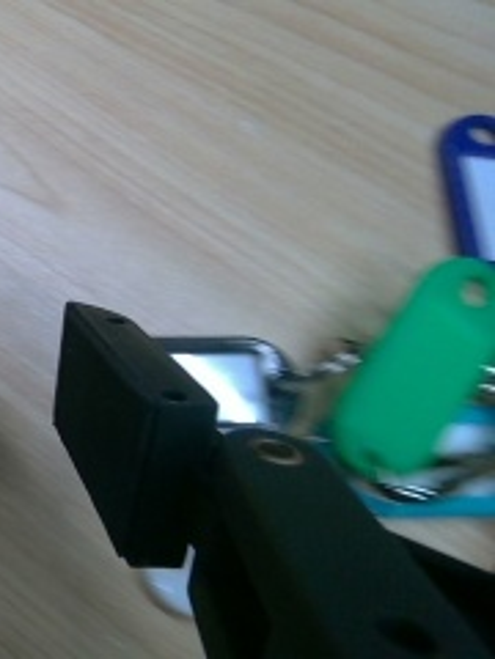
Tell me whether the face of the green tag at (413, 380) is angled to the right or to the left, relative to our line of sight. To the right.
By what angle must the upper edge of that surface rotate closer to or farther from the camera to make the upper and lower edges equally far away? Turn it closer to the camera by 6 deg.
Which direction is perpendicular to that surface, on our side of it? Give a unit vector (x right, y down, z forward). x=0.28, y=-0.16, z=-0.95
